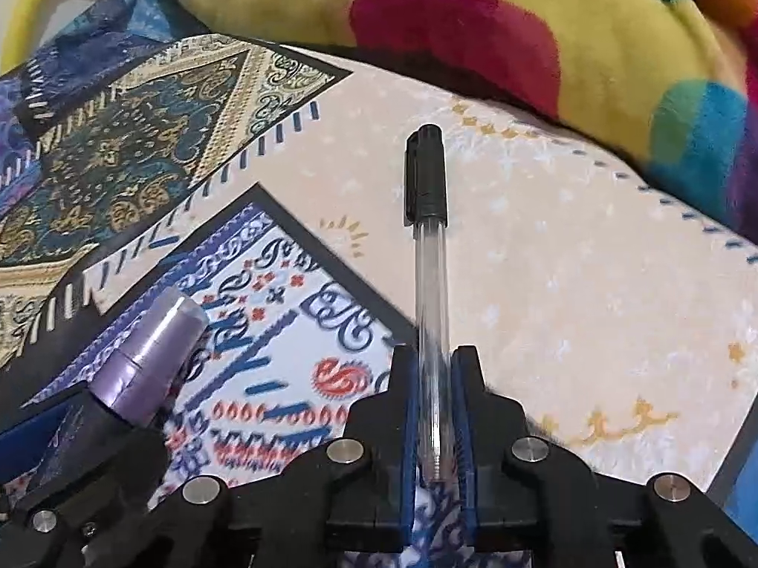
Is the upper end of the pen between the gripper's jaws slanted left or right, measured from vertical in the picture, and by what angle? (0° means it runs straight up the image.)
3 degrees left
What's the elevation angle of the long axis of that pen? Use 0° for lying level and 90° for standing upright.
0 degrees
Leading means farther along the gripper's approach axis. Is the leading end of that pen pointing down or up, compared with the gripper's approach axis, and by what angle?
41 degrees up
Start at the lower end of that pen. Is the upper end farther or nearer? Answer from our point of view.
Farther
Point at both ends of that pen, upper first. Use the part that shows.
(x=422, y=124) and (x=439, y=482)
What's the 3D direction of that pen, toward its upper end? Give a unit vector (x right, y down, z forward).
x=0.02, y=-0.86, z=0.51
